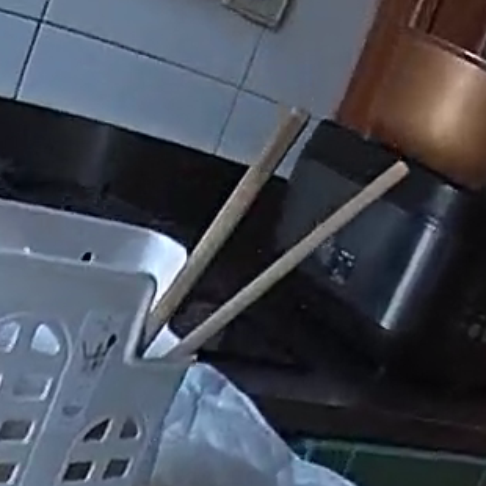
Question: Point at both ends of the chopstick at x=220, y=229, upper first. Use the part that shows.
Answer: x=302, y=112 and x=137, y=347

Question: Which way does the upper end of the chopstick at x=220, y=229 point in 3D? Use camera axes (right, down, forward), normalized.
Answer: x=0.48, y=-0.66, z=-0.58

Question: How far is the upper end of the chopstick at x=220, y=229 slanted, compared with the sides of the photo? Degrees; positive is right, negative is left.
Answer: 35

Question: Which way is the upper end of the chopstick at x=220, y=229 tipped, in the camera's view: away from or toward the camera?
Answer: Toward the camera

